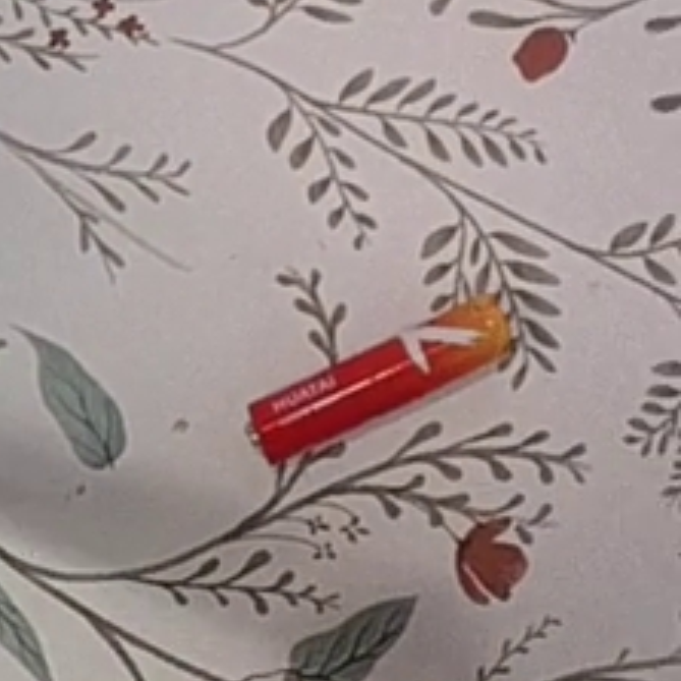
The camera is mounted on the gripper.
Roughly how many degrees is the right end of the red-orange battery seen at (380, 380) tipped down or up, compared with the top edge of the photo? up by 26°
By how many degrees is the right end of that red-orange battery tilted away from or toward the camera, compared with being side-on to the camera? away by 3°
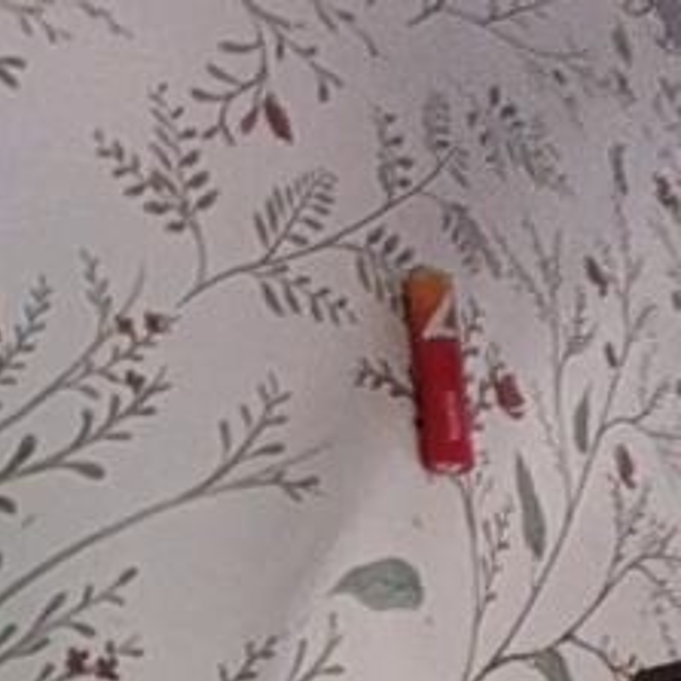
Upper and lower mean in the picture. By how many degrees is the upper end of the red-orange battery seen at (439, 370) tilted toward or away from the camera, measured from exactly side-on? away by 25°
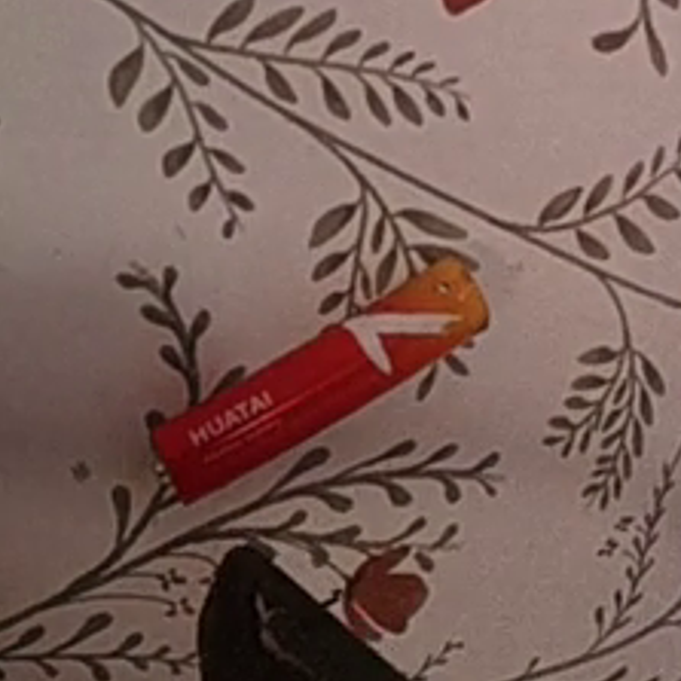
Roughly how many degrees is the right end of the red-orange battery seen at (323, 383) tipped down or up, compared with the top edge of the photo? up by 30°
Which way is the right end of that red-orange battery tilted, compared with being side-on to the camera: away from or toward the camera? away
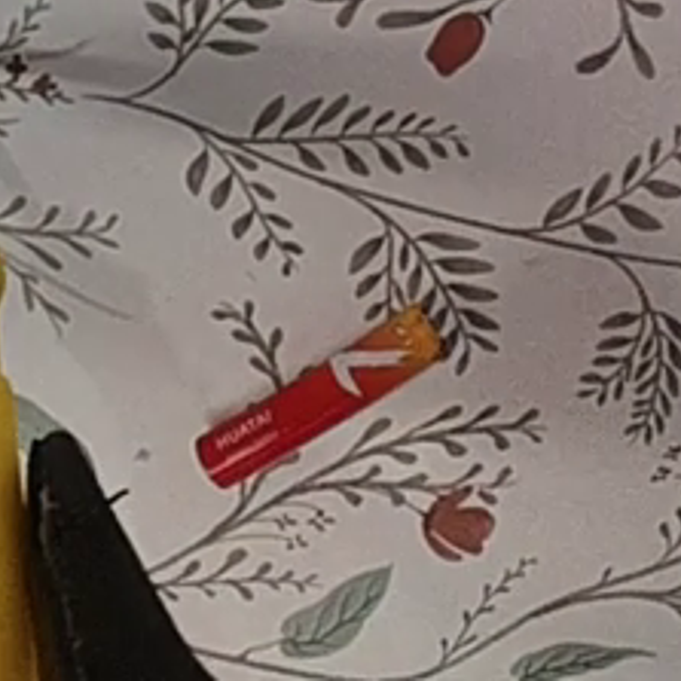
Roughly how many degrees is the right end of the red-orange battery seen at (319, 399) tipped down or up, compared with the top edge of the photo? up by 32°
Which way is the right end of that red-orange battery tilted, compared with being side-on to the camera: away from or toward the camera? toward
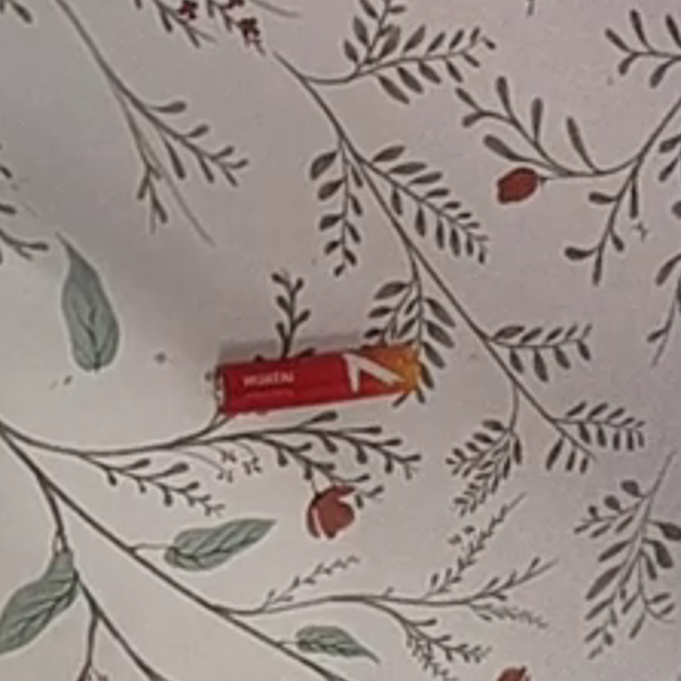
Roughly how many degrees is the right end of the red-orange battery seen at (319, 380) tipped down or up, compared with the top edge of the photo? up by 7°
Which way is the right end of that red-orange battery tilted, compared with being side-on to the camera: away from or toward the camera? away
